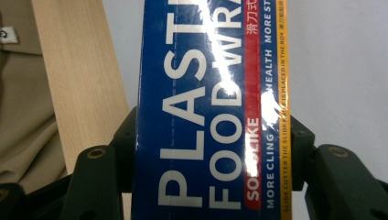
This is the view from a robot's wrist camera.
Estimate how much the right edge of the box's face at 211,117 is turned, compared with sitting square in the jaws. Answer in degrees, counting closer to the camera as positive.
3
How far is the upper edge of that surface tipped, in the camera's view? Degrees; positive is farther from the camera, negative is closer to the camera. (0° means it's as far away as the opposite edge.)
5
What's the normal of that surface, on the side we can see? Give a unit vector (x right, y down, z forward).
(-0.04, -0.12, -0.99)
